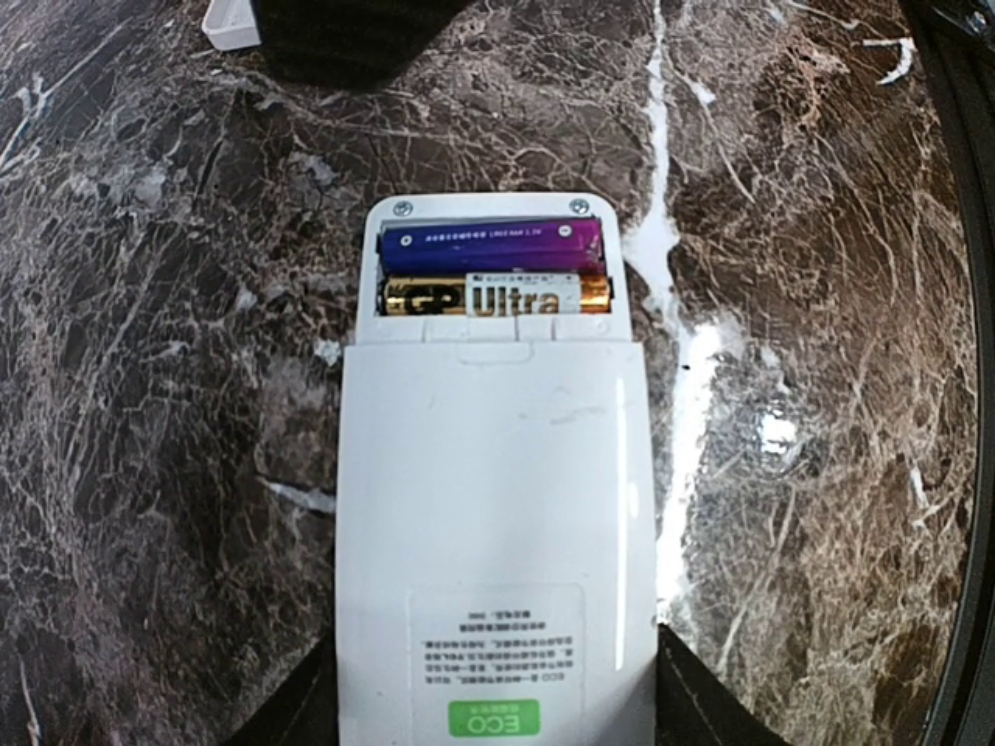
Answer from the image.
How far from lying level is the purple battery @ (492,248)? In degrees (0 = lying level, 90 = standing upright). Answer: 2 degrees
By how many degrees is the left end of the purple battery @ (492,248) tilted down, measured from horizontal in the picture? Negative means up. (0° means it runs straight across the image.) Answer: 2
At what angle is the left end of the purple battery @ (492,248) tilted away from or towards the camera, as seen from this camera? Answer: 0 degrees
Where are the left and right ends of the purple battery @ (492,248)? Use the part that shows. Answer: (381,253) and (603,246)
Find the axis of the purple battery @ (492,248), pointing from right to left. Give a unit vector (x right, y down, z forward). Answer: (-1.00, 0.03, 0.00)
